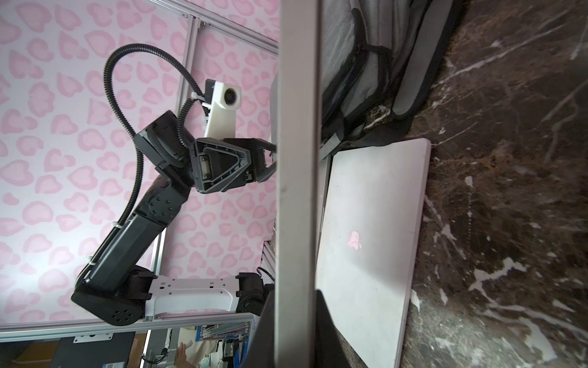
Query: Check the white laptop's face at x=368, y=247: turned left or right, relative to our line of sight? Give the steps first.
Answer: Normal (right, down, forward): x=-0.91, y=-0.16, z=-0.39
Result: Left.
